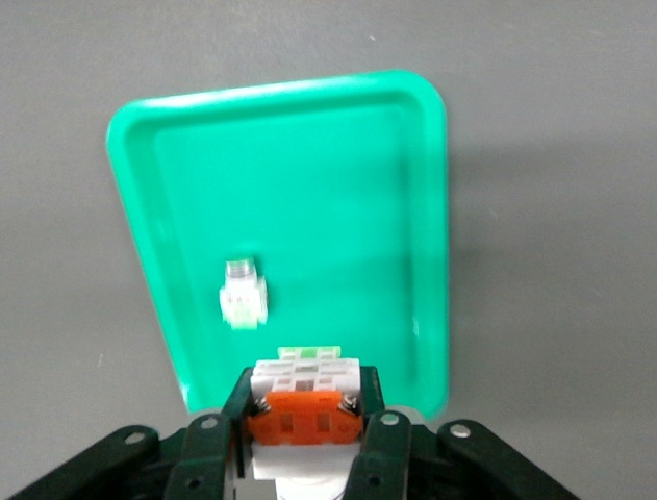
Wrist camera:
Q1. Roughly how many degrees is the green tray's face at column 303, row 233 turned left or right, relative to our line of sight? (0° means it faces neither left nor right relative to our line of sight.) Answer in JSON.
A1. {"direction": "left", "degrees": 7}

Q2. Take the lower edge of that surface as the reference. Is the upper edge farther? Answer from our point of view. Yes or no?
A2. no

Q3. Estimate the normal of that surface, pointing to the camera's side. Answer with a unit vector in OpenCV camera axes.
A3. (-0.06, 0.36, -0.93)

